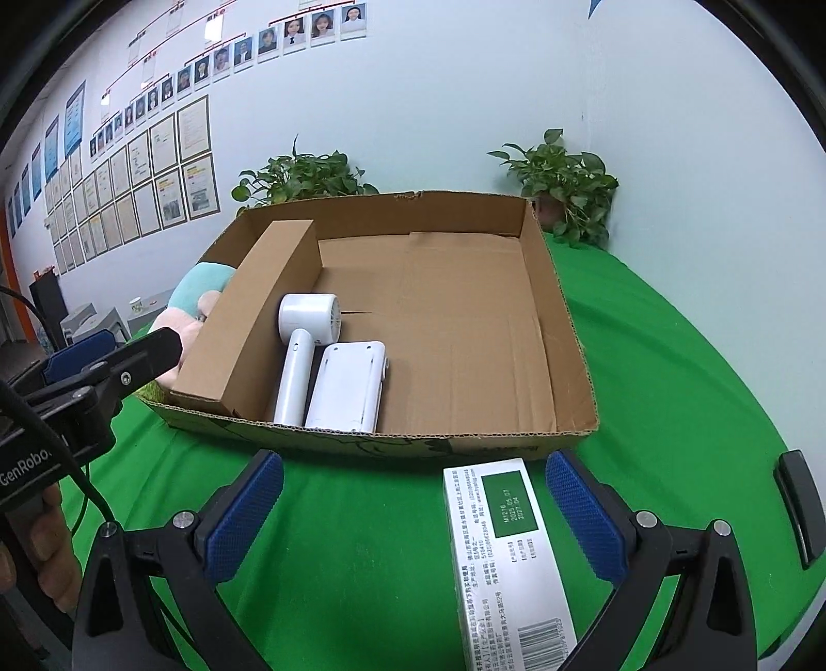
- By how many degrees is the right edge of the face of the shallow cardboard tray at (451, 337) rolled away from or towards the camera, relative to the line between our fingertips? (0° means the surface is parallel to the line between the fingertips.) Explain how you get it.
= Normal (right, down, forward): (-0.06, -0.63, -0.78)
Line between the fingertips: (1.00, 0.00, 0.00)
Result: 3 degrees towards
